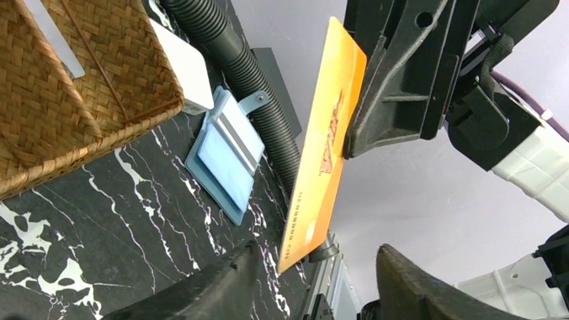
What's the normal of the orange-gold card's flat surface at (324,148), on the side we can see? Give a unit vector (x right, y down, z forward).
[0.89, 0.19, -0.41]

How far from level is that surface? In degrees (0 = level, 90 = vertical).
27°

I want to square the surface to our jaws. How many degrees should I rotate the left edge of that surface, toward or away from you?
Turn it away from me by 68°

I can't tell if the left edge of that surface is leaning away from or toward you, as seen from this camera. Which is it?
Toward

